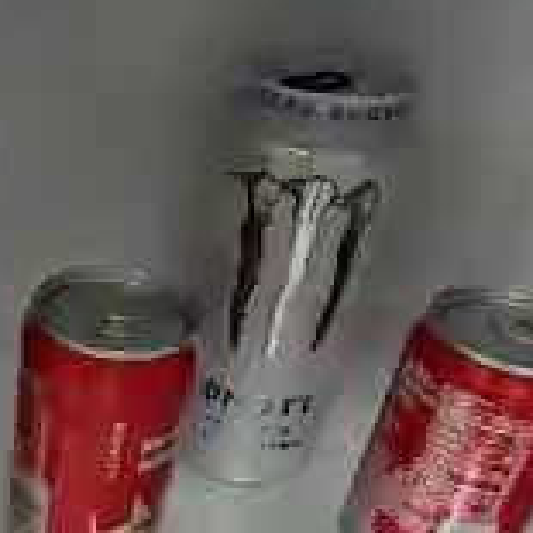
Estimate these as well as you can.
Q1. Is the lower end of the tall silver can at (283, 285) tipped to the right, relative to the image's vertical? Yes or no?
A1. No.

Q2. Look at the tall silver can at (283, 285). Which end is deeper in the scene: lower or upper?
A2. The lower end.

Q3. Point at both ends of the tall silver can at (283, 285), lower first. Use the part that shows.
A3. (238, 484) and (333, 57)

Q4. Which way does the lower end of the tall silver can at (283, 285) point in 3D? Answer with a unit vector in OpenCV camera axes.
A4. x=-0.15, y=0.91, z=0.39

